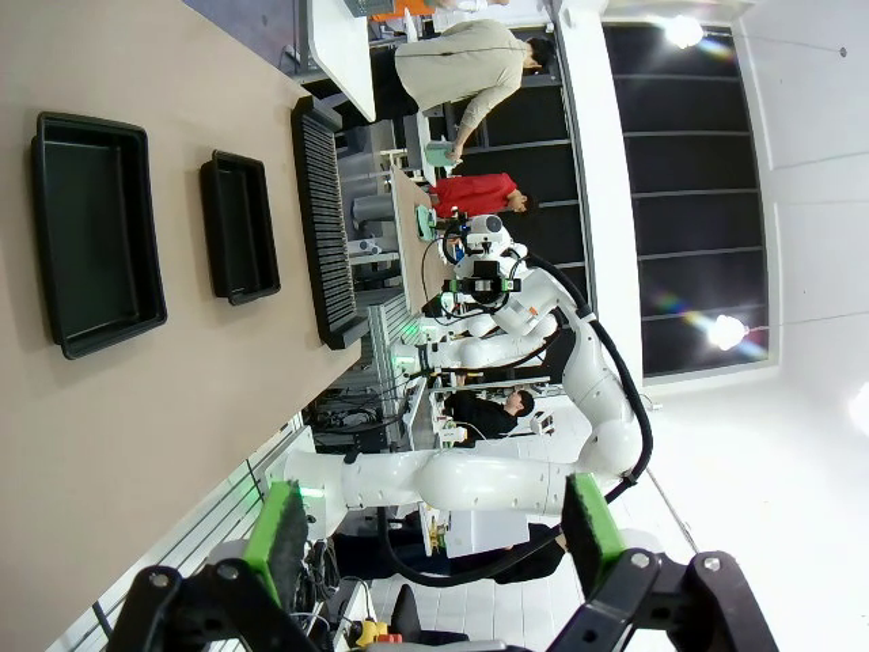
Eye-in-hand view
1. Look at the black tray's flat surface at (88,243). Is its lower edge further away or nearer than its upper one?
nearer
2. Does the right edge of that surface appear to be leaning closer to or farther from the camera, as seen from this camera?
farther
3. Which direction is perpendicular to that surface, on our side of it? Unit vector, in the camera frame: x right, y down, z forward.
x=0.99, y=-0.09, z=-0.13
